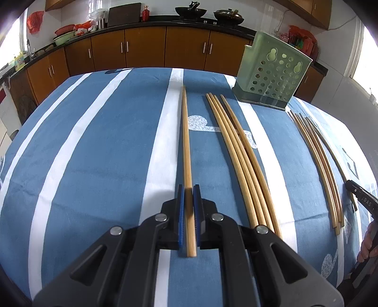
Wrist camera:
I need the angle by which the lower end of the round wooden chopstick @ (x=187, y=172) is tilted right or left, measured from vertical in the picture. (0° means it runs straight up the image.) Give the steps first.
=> Ends: lower (x=192, y=257); upper (x=183, y=86)
Result: Right by 3 degrees.
